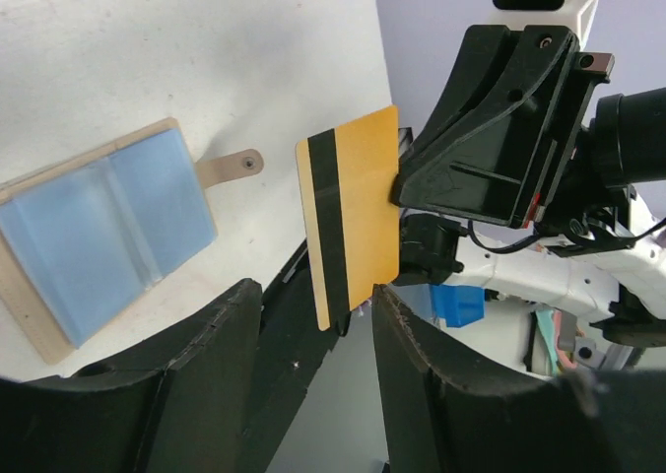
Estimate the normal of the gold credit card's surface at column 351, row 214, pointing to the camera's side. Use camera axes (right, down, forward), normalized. x=0.60, y=0.35, z=-0.72
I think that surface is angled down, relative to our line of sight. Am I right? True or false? true
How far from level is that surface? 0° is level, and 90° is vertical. 28°
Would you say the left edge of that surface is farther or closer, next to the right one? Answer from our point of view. closer
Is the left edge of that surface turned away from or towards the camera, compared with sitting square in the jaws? towards
